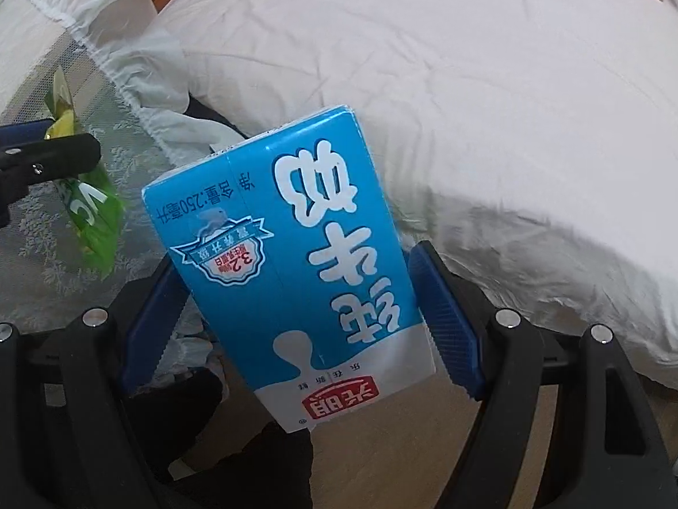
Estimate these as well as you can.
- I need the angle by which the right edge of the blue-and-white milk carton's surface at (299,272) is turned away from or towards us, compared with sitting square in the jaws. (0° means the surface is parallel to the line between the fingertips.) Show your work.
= Normal (right, down, forward): (0.21, 0.38, -0.90)
Line between the fingertips: (0.99, -0.01, 0.11)
Result: away by 6°
